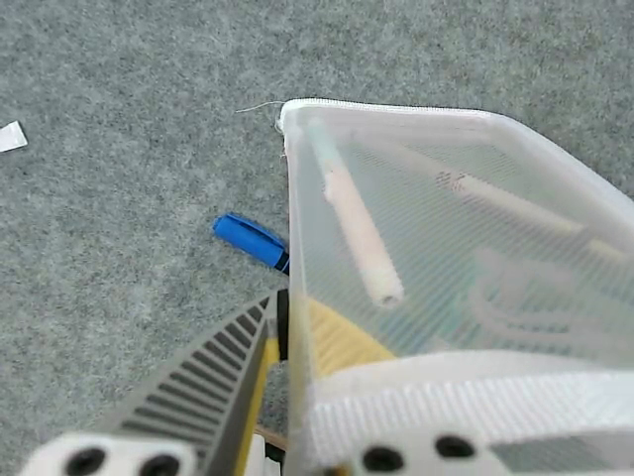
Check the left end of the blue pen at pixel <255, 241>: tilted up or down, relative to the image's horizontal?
Up.

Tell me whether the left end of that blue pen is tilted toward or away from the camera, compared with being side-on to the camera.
Toward the camera.

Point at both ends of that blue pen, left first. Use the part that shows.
<216, 218> and <294, 265>

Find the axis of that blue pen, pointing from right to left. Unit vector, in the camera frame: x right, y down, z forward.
x=-0.81, y=-0.51, z=-0.28

